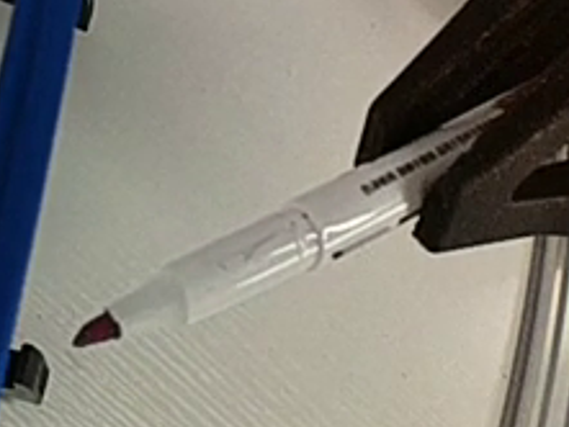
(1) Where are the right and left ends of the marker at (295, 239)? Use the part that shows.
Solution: (508, 120) and (76, 346)
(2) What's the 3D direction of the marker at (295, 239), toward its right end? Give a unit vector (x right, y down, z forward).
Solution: (0.79, -0.38, 0.48)
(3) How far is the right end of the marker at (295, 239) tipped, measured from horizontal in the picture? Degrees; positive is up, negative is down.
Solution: 28
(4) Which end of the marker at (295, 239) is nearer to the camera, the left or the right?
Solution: left
